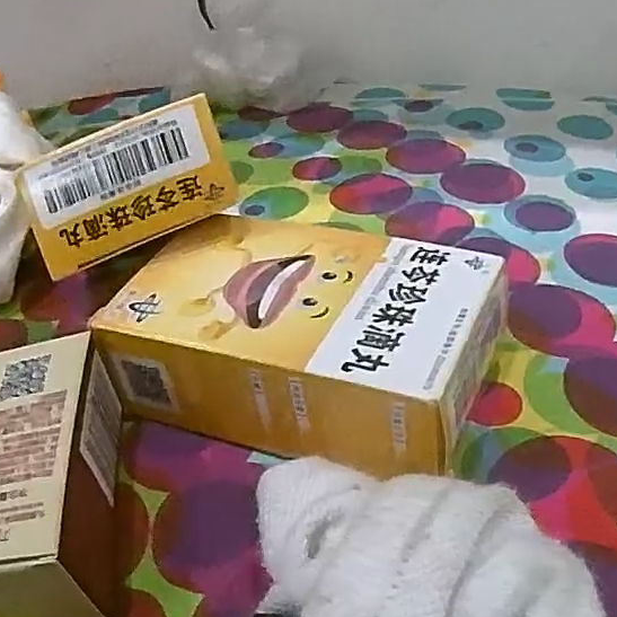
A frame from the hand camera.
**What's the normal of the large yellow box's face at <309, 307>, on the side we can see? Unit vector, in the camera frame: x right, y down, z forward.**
(-0.13, -0.78, -0.62)

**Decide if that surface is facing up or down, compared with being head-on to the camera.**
up

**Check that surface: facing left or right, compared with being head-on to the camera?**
left

